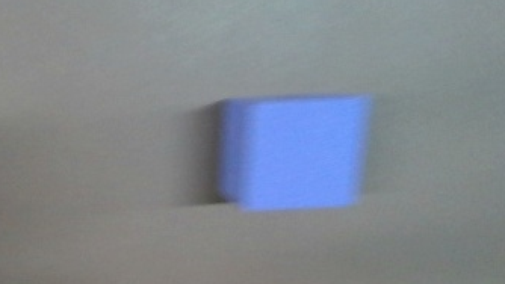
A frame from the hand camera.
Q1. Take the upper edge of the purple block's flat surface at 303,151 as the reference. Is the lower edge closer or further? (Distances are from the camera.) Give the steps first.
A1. Normal (right, down, forward): [0.29, 0.11, -0.95]
Result: Further

